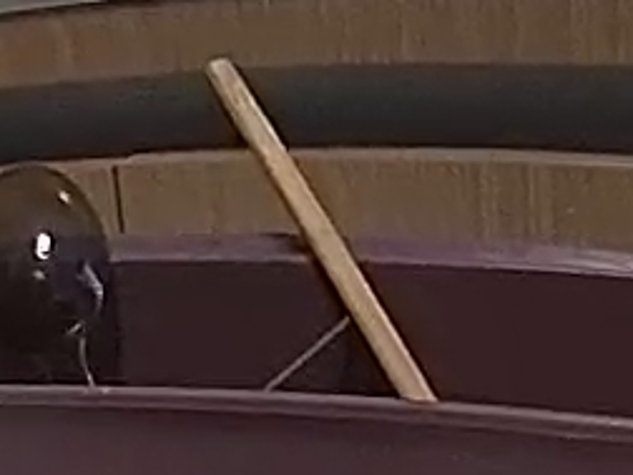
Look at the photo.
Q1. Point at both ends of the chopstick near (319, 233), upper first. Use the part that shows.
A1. (212, 60) and (424, 409)

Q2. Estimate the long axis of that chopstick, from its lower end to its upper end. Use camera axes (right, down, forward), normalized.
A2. [-0.46, -0.78, 0.42]

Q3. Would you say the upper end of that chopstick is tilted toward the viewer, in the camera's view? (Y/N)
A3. N

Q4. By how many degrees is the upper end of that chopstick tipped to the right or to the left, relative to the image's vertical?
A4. 31° to the left

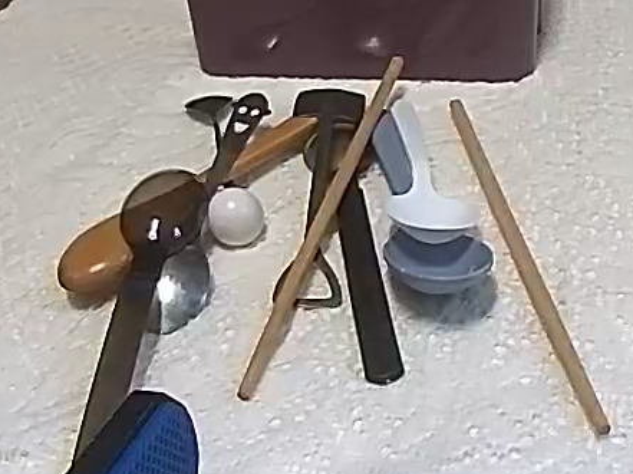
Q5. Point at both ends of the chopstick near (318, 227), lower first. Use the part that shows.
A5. (242, 399) and (400, 57)

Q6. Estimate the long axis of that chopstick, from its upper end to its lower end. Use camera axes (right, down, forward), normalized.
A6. [-0.30, 0.65, -0.70]

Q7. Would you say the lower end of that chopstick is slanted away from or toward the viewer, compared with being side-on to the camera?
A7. toward the viewer

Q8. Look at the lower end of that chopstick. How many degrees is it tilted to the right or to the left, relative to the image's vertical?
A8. 25° to the left

